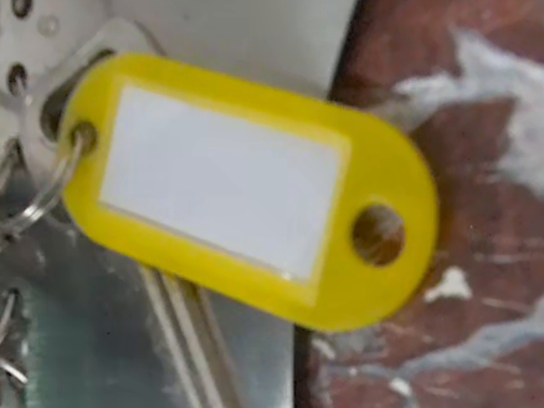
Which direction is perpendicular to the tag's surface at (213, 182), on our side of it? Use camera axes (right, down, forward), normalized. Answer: x=-0.52, y=-0.07, z=-0.85
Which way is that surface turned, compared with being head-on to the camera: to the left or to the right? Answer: To the left
